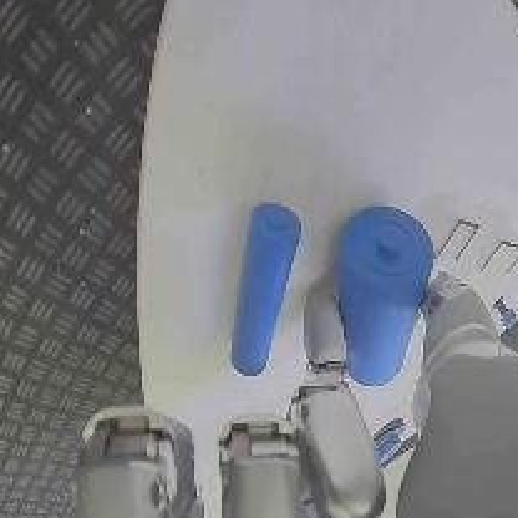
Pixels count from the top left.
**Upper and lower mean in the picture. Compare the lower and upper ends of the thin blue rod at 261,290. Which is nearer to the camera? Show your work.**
Ends: upper 282,206; lower 244,375
Axis, lower to upper (right, down, forward): x=0.22, y=-0.81, z=-0.55
Result: upper

